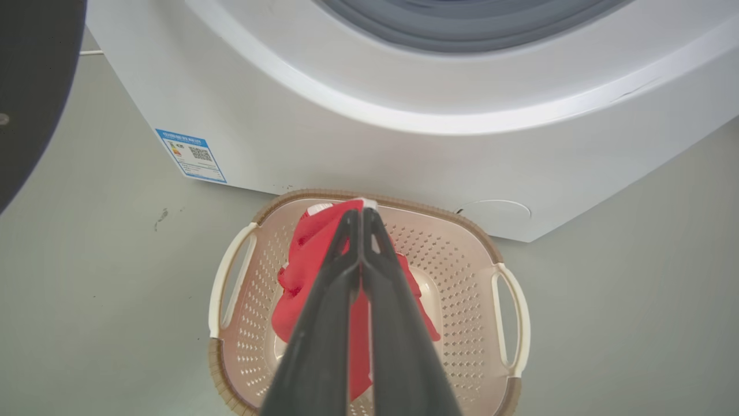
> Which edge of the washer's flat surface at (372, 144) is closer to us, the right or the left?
right
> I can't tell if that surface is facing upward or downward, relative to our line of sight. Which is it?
down
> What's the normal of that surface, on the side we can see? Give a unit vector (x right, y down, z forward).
(-0.14, 0.86, -0.50)
